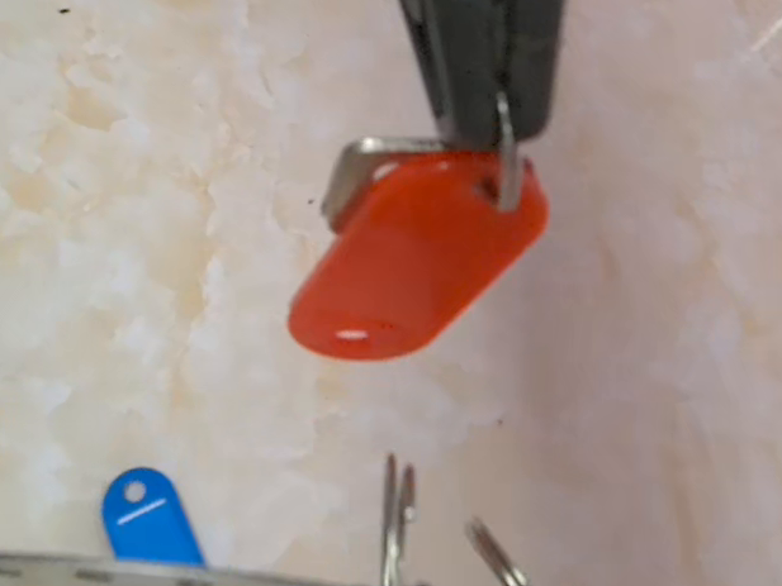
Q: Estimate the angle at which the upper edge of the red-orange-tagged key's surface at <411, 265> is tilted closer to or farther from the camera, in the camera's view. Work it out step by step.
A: Normal (right, down, forward): [-0.08, 0.82, -0.56]
Result: 54 degrees closer to the camera
